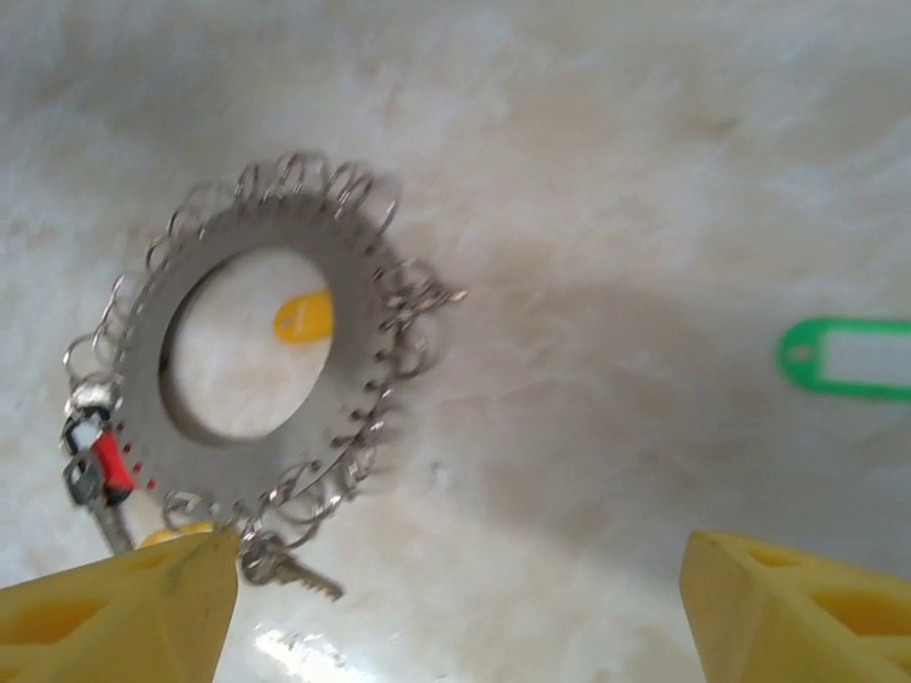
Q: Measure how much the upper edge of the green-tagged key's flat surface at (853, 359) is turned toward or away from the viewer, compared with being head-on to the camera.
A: 15 degrees away from the viewer
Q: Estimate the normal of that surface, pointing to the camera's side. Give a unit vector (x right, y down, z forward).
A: [-0.34, -0.27, -0.90]
